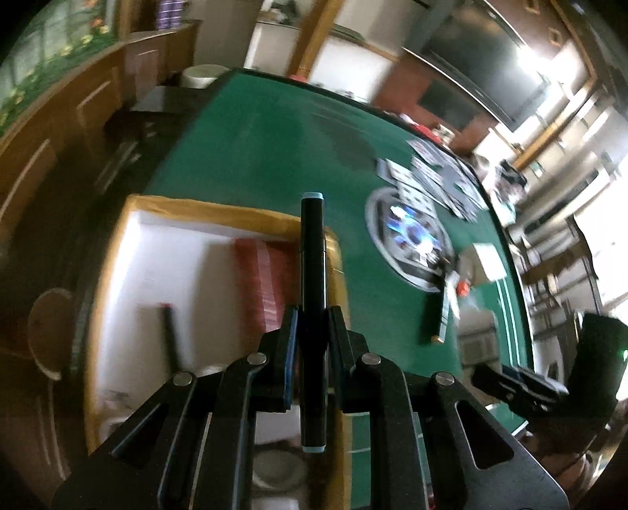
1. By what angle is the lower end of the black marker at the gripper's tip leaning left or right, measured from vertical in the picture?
0°
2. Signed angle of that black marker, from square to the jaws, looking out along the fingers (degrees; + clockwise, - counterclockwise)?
0
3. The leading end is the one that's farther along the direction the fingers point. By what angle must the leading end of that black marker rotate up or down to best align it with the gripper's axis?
Turn it 58° down
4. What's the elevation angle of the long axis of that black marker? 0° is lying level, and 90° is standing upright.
11°
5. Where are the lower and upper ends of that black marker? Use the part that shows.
(313, 452) and (313, 192)
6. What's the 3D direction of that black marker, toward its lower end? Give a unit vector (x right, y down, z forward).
x=0.00, y=0.95, z=-0.30
